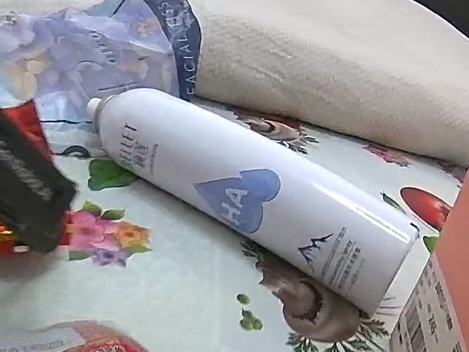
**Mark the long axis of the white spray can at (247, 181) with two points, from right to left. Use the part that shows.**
(396, 274) and (89, 103)

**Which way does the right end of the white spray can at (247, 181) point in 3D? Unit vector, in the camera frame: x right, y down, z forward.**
[0.82, 0.44, -0.36]

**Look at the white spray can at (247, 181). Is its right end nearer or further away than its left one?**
Nearer

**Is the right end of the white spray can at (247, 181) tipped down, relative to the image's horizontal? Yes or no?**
Yes

